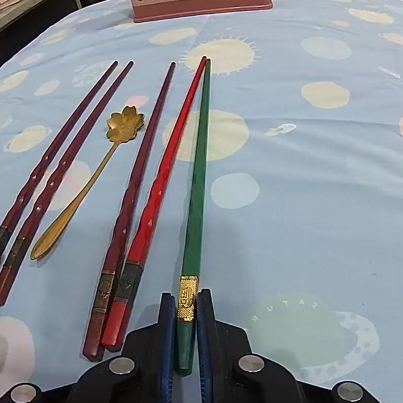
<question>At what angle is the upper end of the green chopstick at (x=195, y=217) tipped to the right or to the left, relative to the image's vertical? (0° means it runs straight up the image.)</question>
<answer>5° right.</answer>
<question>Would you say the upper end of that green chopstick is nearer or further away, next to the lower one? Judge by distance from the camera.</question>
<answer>Further away.</answer>
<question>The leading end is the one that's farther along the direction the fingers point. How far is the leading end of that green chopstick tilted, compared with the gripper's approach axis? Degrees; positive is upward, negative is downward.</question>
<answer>40</answer>
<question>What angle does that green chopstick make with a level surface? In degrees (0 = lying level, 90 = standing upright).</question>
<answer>1°.</answer>
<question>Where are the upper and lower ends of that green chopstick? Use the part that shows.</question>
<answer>(x=208, y=59) and (x=181, y=375)</answer>
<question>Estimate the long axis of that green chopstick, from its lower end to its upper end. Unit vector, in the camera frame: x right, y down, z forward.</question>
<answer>x=0.06, y=-0.77, z=0.64</answer>
